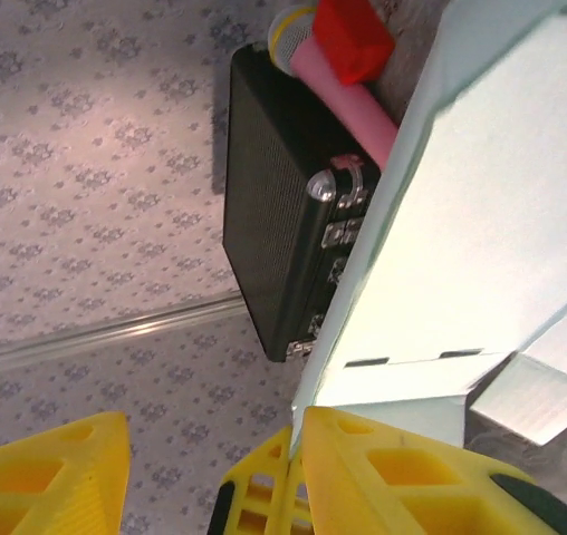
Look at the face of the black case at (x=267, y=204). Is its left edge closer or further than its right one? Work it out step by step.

Normal (right, down, forward): x=-0.92, y=0.22, z=-0.33
Result: Further

